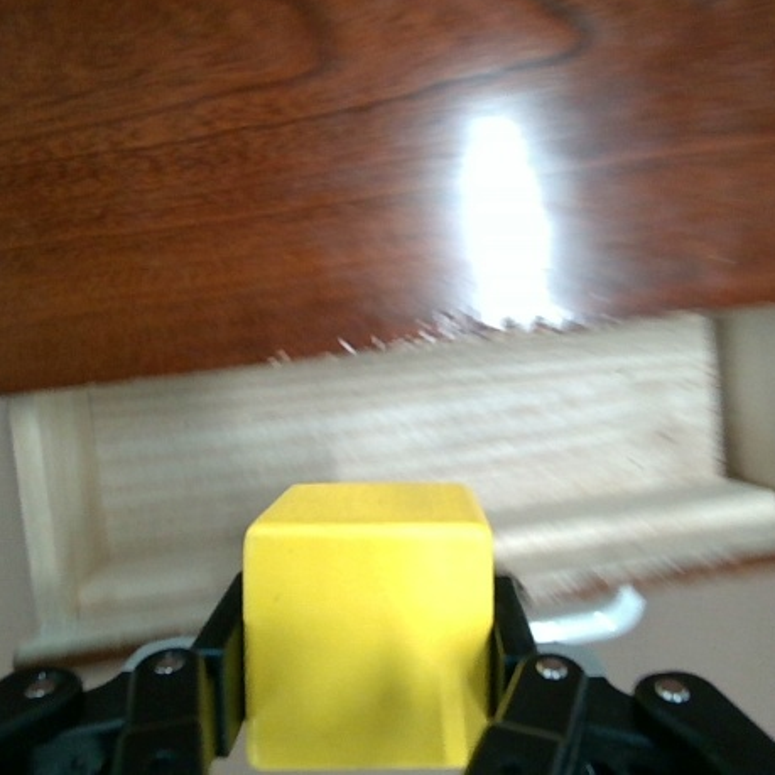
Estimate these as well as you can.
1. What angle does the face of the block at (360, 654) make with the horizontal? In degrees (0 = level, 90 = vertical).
4 degrees
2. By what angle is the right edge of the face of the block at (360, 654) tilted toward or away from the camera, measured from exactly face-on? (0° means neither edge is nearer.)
3 degrees toward
